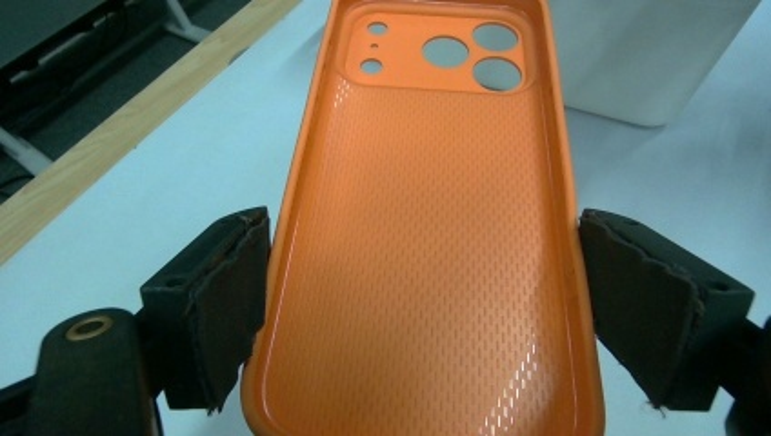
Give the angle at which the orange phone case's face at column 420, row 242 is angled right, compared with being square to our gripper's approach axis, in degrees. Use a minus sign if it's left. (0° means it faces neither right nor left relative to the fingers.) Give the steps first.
Normal (right, down, forward): [-0.03, -0.44, -0.90]
Fingers: [0.00, -0.30, 0.95]
Result: -2
